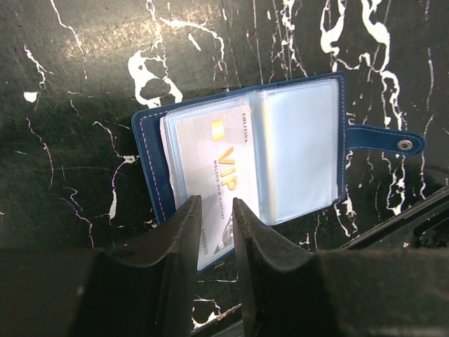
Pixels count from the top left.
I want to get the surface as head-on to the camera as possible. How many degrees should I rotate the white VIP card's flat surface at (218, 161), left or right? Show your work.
Normal (right, down, forward): x=0.52, y=0.20, z=-0.83
Result: turn it 31° left
